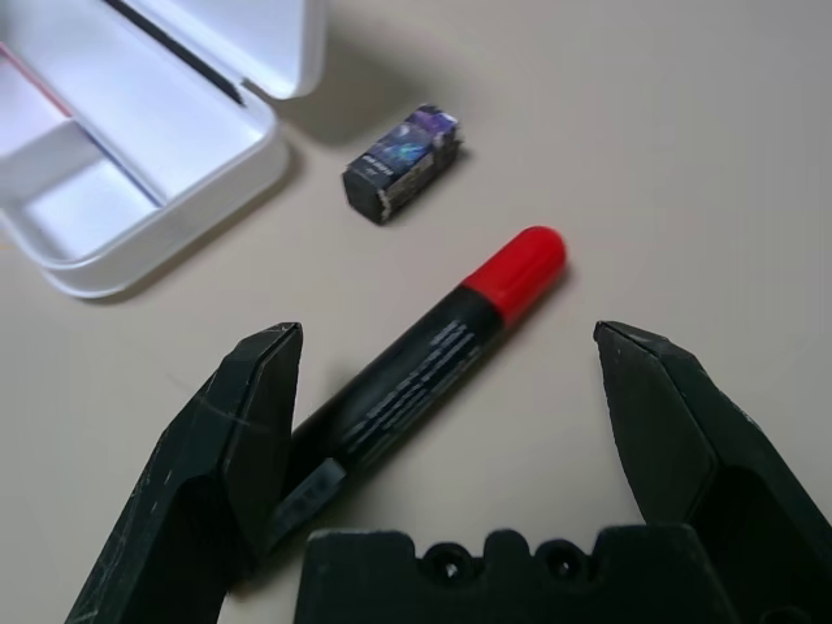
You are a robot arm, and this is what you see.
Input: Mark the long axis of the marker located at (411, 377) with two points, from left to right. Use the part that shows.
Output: (255, 530) and (557, 233)
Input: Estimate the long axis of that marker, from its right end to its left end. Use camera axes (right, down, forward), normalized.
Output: [-0.69, 0.64, -0.33]
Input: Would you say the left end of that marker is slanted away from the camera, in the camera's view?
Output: No
